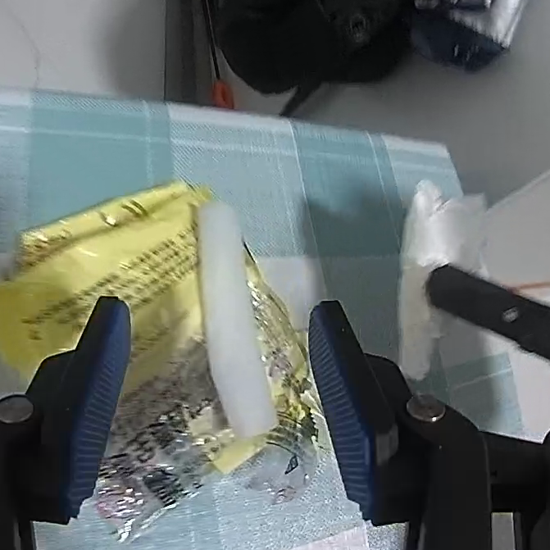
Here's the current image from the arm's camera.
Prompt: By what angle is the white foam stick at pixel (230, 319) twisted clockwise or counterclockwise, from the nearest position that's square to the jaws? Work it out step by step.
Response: Ends: upper (210, 199); lower (251, 438)
Axis, lower to upper (right, down, forward): [-0.18, -0.98, 0.06]
Fingers: [-0.12, -0.42, 0.90]
Result: 11 degrees counterclockwise

